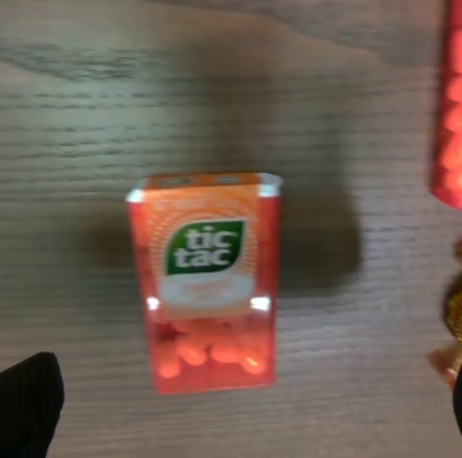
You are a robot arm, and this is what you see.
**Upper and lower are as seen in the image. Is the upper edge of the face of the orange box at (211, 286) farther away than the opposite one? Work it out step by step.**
Normal (right, down, forward): [0.07, 0.40, -0.92]
Result: no

